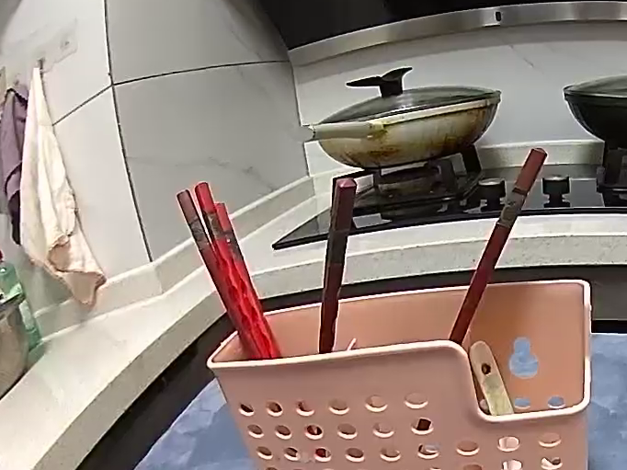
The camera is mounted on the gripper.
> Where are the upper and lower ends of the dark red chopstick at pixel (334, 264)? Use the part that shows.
(347, 177) and (326, 352)
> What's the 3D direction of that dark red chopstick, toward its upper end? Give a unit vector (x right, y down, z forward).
(0.05, -0.84, -0.54)
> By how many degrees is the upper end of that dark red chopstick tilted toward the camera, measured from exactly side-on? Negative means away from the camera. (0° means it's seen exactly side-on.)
37
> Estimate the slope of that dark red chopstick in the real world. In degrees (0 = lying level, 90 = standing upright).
63°
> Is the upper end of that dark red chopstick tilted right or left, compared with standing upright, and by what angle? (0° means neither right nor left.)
Right by 17°
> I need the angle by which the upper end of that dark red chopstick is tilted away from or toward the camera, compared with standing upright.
Toward the camera by 22°
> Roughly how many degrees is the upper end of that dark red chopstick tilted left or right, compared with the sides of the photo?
Right by 7°
